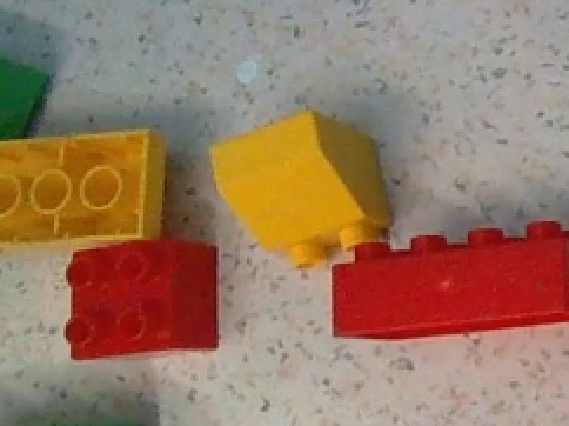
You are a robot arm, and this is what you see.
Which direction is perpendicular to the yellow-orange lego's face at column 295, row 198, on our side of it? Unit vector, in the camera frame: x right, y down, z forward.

x=-0.25, y=0.54, z=-0.81

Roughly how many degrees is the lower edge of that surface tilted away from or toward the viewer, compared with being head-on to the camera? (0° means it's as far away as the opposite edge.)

Away by 33 deg

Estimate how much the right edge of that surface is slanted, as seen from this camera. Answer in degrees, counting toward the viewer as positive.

17

